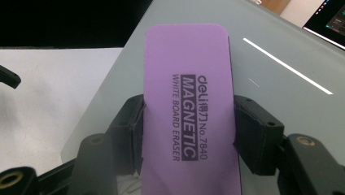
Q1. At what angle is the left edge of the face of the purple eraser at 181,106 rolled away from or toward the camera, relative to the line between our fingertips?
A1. 5 deg away from the camera

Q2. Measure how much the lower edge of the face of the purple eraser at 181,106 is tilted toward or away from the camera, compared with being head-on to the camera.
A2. 2 deg toward the camera

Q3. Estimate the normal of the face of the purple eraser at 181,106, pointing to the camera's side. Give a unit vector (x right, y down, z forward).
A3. [-0.07, -0.10, -0.99]

